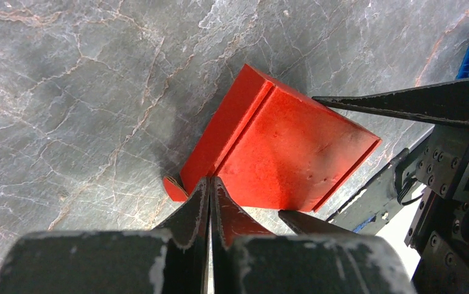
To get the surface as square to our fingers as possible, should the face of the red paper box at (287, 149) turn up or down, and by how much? Turn it down by 11°.
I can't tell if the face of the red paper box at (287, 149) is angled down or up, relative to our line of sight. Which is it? Down.
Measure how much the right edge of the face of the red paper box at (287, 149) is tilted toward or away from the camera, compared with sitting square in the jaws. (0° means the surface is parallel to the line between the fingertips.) Away by 22°.
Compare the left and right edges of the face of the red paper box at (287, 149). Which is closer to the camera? Left.
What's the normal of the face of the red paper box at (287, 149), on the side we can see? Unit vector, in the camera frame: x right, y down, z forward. (0.43, 0.59, -0.68)
